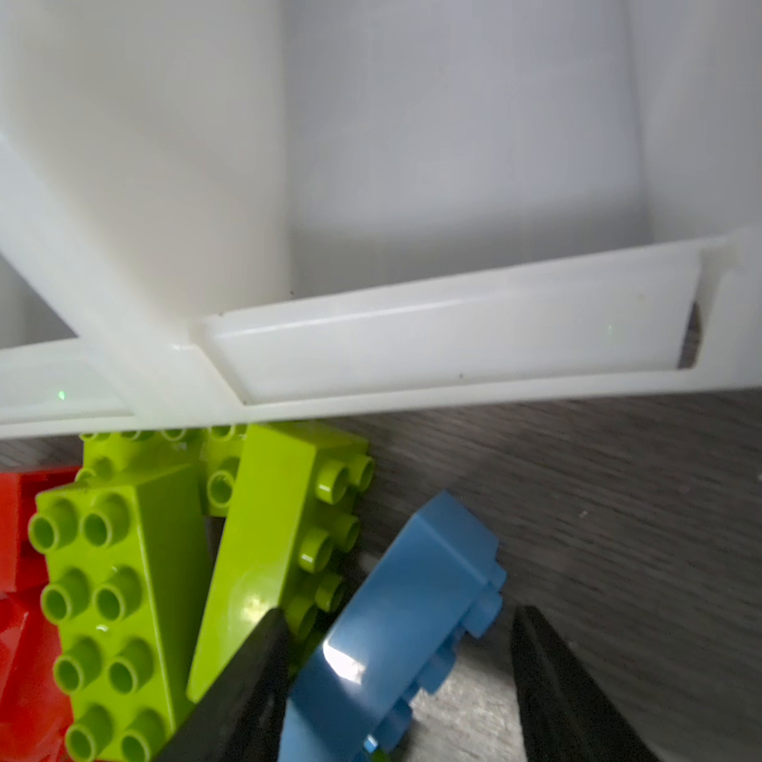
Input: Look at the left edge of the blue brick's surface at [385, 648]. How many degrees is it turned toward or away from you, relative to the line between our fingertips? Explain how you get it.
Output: Normal (right, down, forward): [-0.33, -0.06, -0.94]
Line between the fingertips: [1.00, 0.00, -0.04]
Result: 17 degrees away
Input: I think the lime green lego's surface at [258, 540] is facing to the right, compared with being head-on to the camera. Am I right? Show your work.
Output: Normal (right, down, forward): [-0.33, -0.06, -0.94]
Result: no
